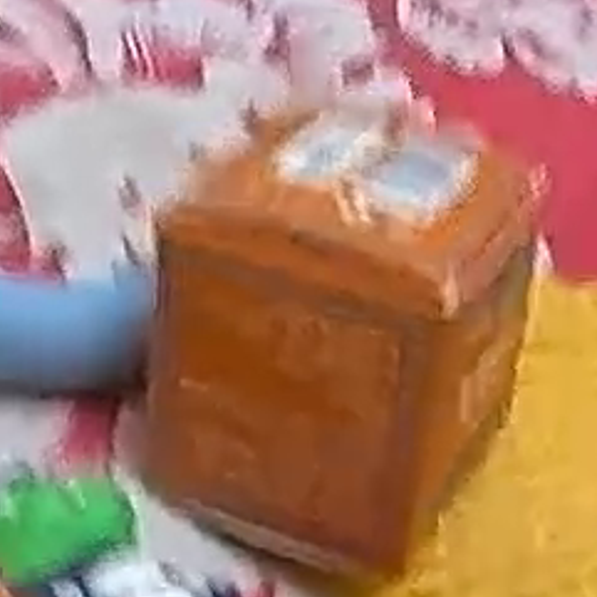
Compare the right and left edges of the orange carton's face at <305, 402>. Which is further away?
left

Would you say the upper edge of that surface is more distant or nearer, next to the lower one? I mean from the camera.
nearer

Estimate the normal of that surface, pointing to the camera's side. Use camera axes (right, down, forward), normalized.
(-0.40, 0.46, -0.80)

